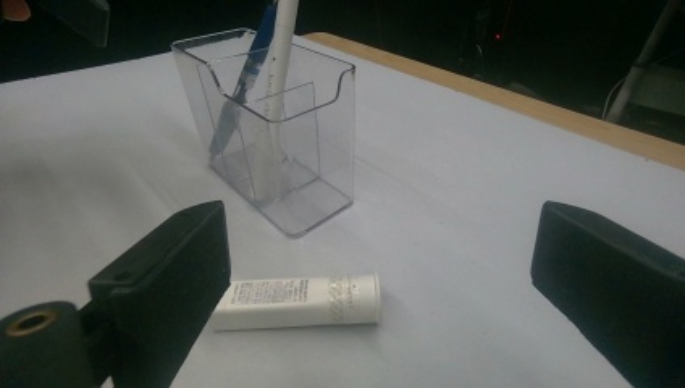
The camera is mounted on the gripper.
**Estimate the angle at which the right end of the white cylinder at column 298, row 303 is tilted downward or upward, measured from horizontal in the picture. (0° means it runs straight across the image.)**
Upward by 3°.

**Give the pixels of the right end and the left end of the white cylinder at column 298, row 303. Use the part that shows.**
column 380, row 298 and column 211, row 307

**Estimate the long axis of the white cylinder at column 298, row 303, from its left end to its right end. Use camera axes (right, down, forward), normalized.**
x=1.00, y=-0.06, z=-0.03

